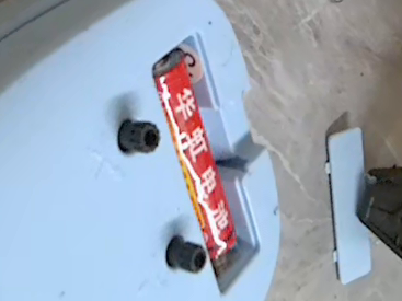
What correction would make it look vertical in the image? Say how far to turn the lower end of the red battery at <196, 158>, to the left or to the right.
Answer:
Turn it to the left by 17°.
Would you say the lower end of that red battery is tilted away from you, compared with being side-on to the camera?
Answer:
Yes.
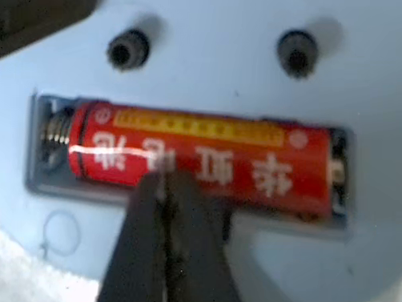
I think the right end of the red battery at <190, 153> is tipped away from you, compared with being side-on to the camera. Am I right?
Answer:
No.
